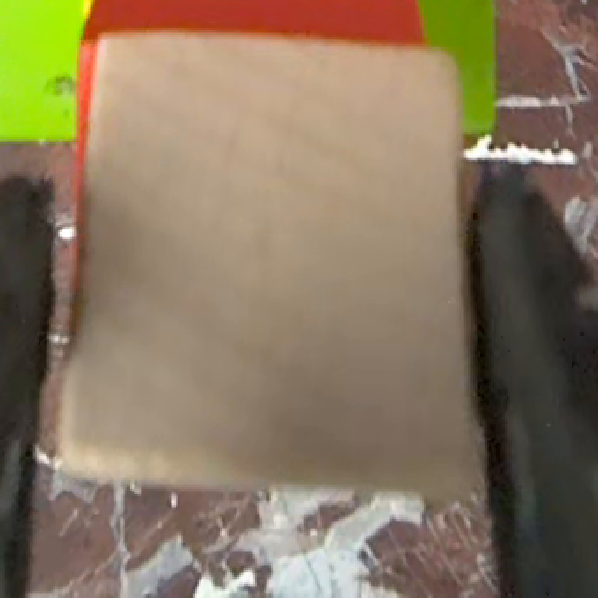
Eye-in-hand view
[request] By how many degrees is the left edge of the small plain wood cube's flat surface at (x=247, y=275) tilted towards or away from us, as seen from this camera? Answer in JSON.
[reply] {"direction": "towards", "degrees": 1}
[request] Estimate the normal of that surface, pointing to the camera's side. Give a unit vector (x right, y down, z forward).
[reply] [0.05, 0.01, -1.00]
